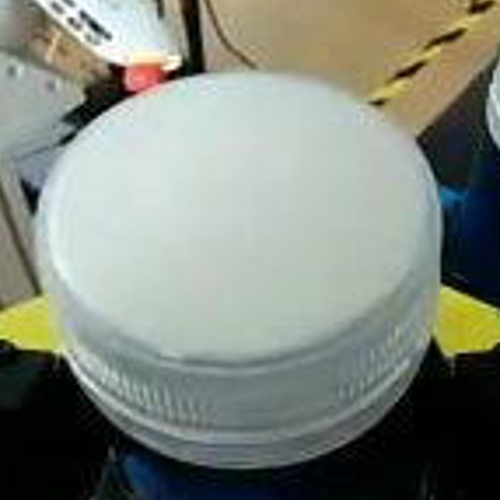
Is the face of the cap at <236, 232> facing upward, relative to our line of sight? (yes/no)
Yes
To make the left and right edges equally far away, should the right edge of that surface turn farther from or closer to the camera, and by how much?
Turn it 6 degrees farther from the camera
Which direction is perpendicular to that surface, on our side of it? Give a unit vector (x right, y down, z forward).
x=-0.07, y=-0.49, z=-0.87
